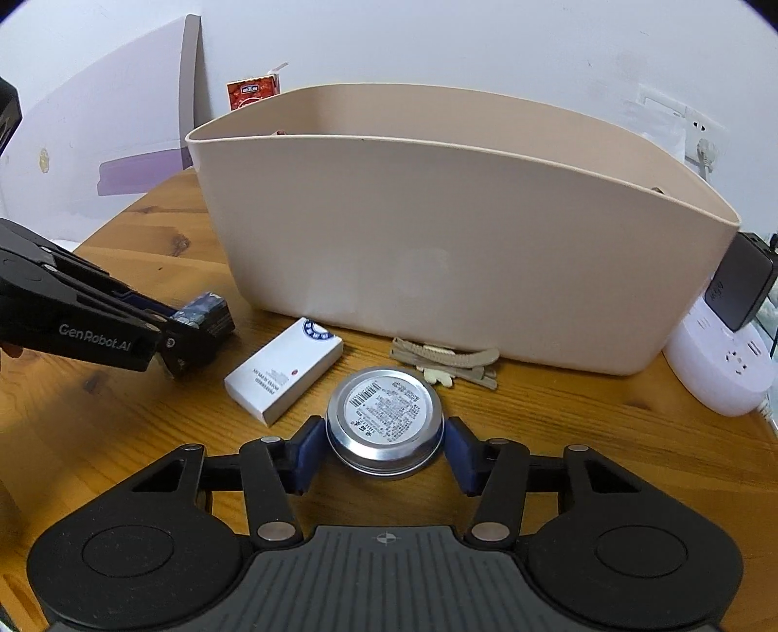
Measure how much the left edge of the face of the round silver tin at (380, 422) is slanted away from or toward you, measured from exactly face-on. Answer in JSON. {"direction": "away", "degrees": 1}
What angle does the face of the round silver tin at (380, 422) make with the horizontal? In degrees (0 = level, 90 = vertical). 2 degrees
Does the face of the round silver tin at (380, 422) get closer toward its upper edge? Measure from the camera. no
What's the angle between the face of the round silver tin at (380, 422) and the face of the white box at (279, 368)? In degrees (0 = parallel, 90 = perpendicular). 2 degrees
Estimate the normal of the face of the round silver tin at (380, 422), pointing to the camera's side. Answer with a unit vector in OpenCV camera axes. (0.00, -0.71, -0.70)
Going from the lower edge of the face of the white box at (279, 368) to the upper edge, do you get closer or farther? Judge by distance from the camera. farther
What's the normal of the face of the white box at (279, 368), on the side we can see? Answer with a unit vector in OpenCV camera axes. (0.02, -0.73, -0.68)
